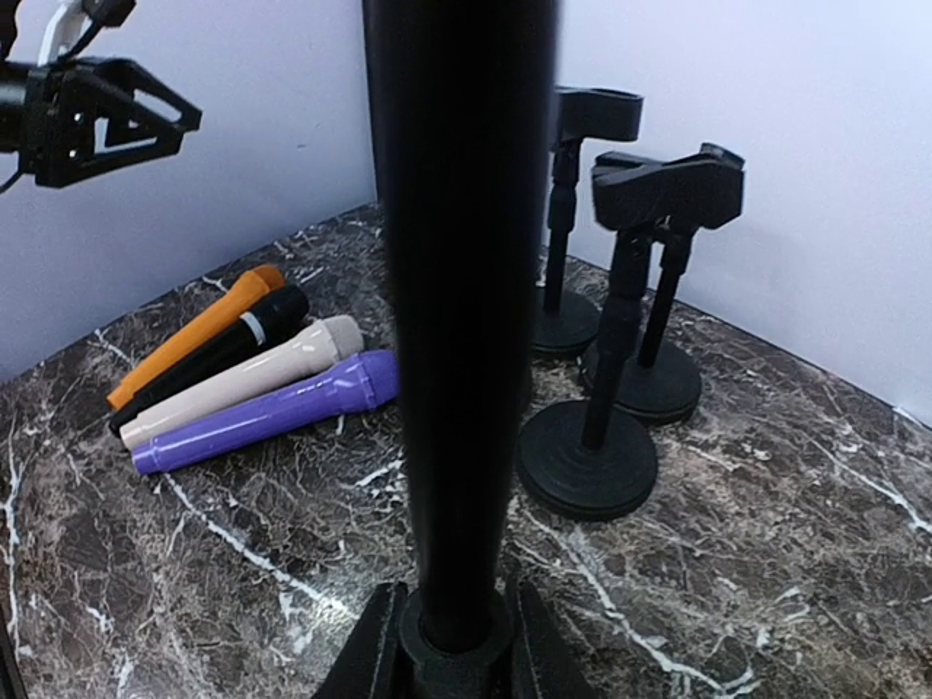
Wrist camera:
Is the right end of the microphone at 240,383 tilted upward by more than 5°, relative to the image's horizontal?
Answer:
Yep
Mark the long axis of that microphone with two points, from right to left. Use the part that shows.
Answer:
359,330 and 121,437
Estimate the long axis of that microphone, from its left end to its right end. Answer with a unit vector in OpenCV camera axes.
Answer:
(0.82, -0.39, 0.42)
